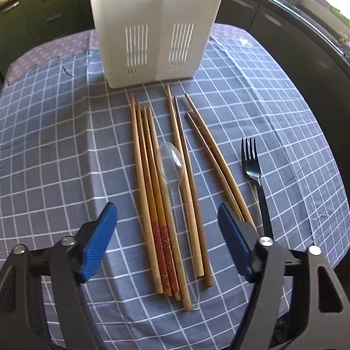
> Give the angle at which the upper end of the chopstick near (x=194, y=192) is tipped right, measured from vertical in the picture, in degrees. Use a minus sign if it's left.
-11
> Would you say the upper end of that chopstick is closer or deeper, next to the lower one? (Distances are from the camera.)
Deeper.
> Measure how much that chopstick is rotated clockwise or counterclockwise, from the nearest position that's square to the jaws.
11 degrees counterclockwise.
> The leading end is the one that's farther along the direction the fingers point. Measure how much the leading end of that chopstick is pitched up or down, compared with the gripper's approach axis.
53 degrees up.
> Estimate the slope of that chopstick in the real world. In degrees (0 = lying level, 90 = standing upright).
0 degrees.
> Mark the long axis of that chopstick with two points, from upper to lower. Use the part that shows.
(x=173, y=97) and (x=209, y=287)
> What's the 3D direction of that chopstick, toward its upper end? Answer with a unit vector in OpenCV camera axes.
x=-0.16, y=-0.95, z=0.27
